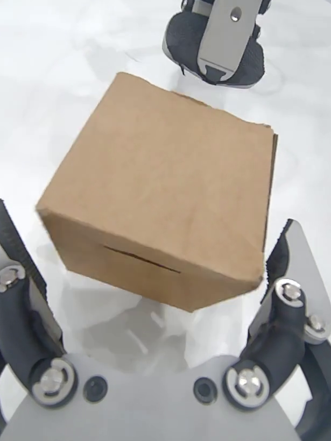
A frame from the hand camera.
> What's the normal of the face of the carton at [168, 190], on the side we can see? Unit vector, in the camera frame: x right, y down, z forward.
(0.21, -0.38, -0.90)
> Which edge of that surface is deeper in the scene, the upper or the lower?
Upper.
